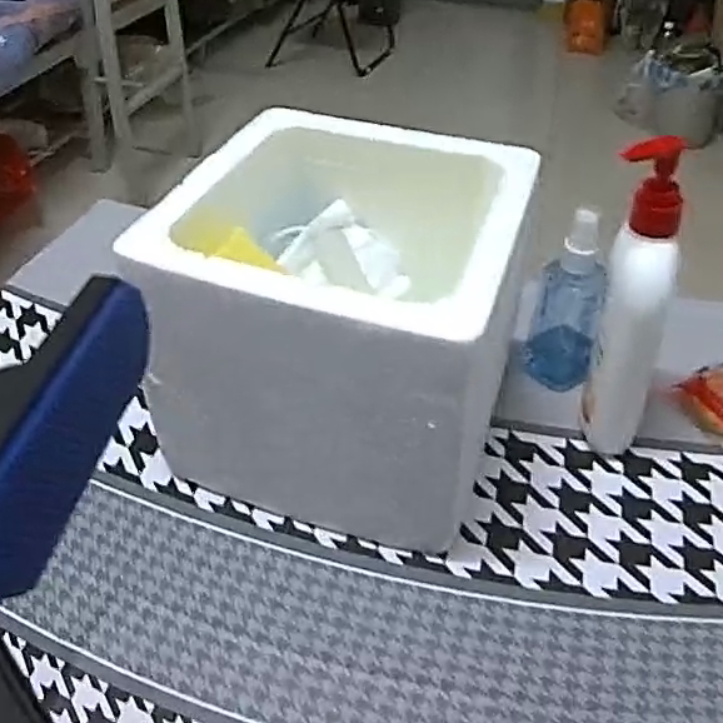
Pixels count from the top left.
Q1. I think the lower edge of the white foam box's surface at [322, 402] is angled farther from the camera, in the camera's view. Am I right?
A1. yes

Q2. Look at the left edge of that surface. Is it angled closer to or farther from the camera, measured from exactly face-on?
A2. farther from the camera

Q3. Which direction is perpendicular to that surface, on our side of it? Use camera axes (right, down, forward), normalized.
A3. [-0.33, 0.64, -0.70]

